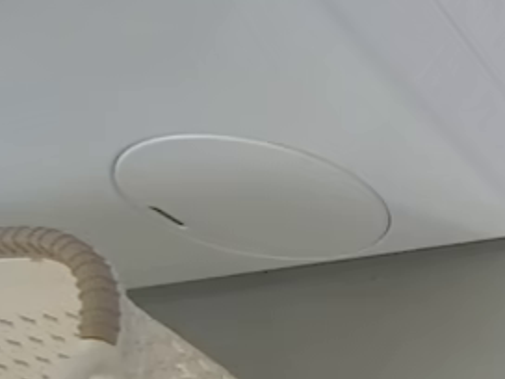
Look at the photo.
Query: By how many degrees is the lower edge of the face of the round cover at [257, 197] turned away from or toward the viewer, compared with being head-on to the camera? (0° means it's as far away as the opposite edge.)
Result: 62° away from the viewer.
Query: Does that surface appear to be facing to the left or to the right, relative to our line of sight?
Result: To the left.
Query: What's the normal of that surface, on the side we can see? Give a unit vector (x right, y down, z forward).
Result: (-0.24, 0.85, -0.46)
